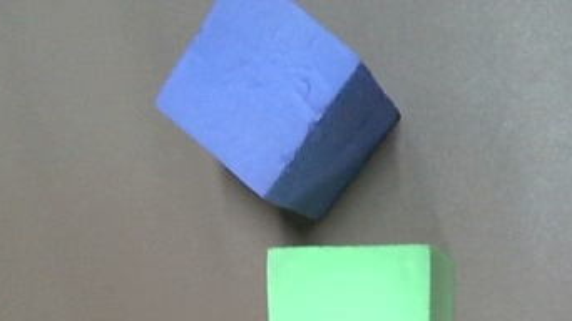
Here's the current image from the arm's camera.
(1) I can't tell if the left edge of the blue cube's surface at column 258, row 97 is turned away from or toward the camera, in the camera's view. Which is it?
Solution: away
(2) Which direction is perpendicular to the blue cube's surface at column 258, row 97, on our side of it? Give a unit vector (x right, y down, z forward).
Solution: [-0.37, -0.21, -0.91]
